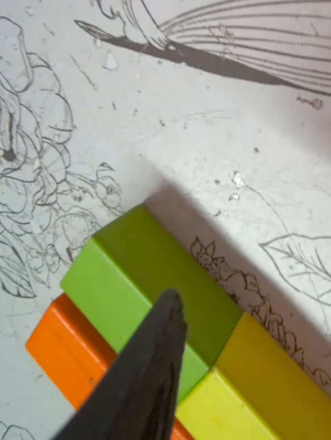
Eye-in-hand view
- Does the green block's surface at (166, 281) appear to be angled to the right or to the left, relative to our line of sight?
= To the right.
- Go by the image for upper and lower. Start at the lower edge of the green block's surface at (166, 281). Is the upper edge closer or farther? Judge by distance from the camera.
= Farther.
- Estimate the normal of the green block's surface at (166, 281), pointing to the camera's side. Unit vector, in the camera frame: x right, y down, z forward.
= x=0.43, y=-0.59, z=-0.68
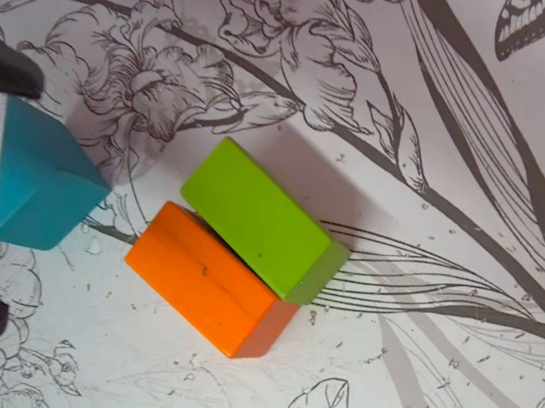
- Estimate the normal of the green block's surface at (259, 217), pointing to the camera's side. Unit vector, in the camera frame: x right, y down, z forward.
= x=-0.39, y=-0.25, z=-0.89
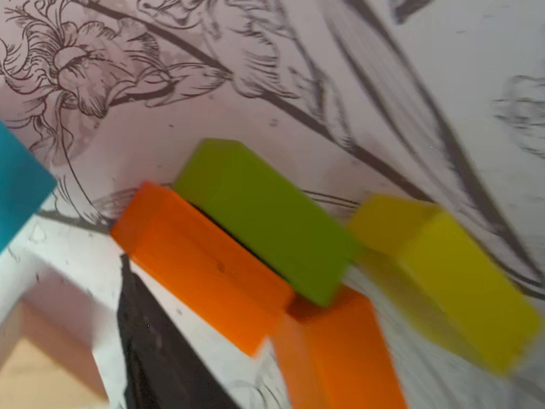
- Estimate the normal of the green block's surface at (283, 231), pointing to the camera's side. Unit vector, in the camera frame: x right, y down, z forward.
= x=0.59, y=0.22, z=-0.78
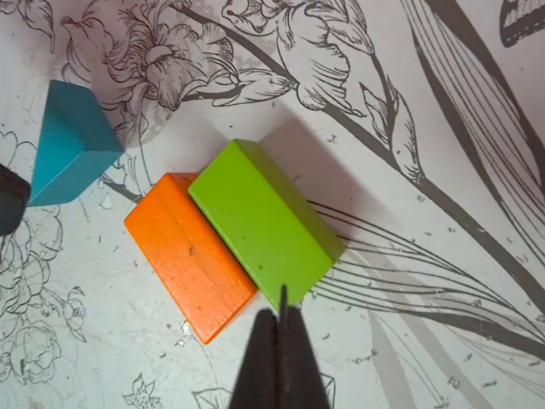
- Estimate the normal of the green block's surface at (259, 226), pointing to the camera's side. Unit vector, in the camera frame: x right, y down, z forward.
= x=-0.33, y=0.08, z=-0.94
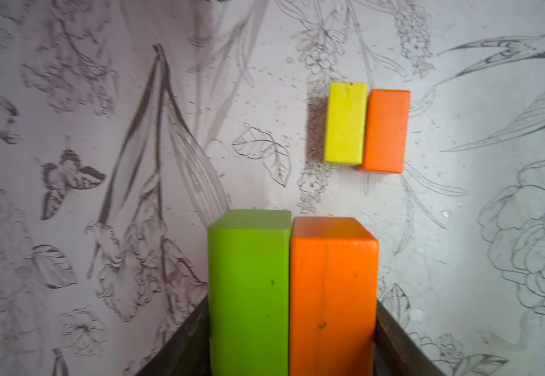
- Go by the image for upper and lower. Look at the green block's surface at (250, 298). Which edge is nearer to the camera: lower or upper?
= The upper edge.
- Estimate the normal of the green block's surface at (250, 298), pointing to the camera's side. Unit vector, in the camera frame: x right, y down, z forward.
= x=-0.17, y=0.10, z=-0.98
